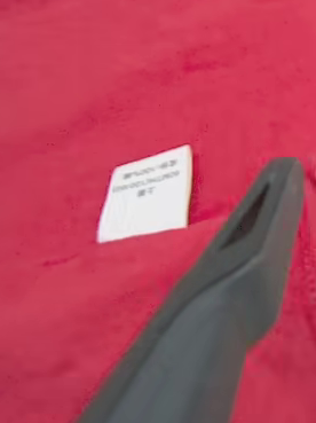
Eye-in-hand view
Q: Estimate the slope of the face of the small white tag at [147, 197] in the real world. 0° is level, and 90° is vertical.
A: 11°
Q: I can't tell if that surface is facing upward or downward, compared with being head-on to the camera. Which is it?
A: upward
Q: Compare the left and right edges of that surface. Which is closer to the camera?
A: the right edge
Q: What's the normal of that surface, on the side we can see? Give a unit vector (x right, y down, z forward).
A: [-0.46, -0.54, -0.70]
